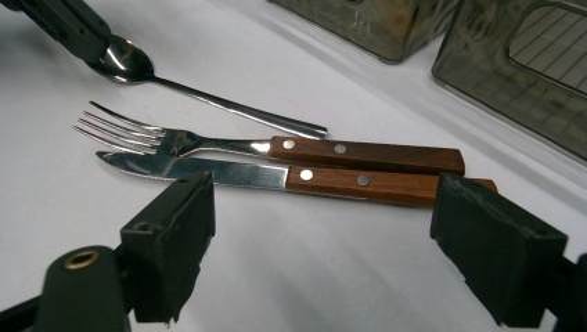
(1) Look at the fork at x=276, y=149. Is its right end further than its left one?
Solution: no
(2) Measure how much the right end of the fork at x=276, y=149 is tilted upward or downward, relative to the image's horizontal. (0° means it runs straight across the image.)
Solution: 4 degrees downward
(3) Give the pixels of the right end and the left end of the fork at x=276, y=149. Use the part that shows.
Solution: x=465, y=163 and x=73, y=133
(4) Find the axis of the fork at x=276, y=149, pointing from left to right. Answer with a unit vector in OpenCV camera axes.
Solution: (0.98, 0.09, -0.19)
